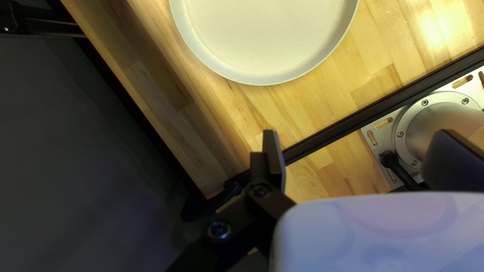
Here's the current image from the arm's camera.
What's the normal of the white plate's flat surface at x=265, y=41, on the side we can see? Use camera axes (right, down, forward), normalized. [-0.07, 0.30, -0.95]
